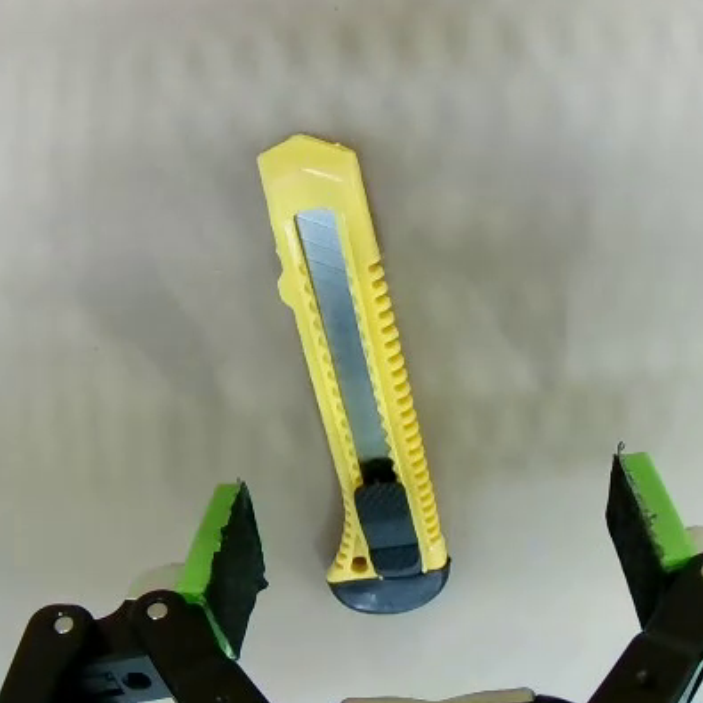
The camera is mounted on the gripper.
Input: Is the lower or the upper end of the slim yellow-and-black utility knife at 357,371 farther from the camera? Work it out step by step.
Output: Ends: lower 407,610; upper 311,132
Axis, upper to lower (right, down, forward): x=0.18, y=0.91, z=0.36
Result: lower
